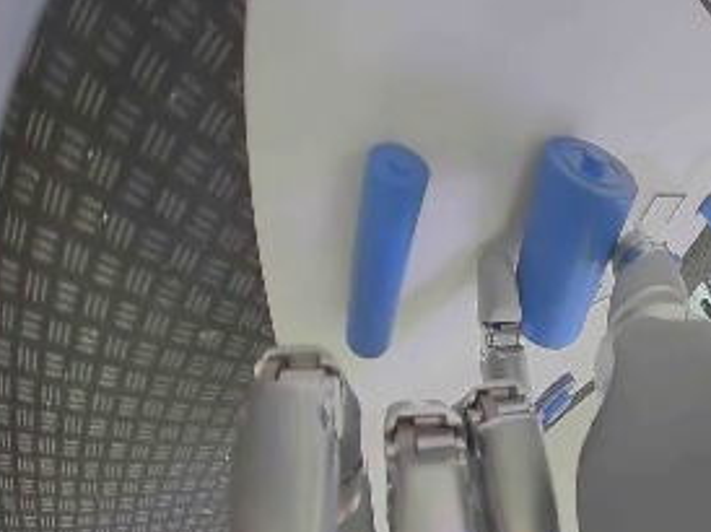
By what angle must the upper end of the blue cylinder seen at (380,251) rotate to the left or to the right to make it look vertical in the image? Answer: turn it 11 degrees to the left
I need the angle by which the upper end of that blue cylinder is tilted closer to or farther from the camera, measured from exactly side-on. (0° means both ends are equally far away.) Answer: 38 degrees closer to the camera
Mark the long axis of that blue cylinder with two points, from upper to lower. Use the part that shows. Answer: (405,147) and (363,357)
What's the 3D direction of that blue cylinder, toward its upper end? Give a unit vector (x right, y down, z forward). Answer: (0.14, -0.78, -0.61)
